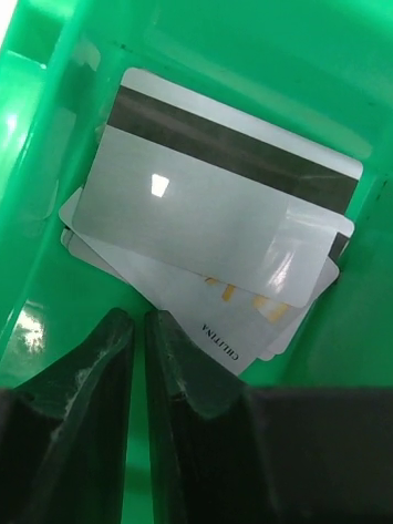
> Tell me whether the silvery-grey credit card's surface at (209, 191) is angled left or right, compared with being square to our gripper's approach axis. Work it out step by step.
Normal (right, down, forward): [0.24, 0.22, -0.95]
Fingers: [-0.07, -0.76, 0.64]
Result: right
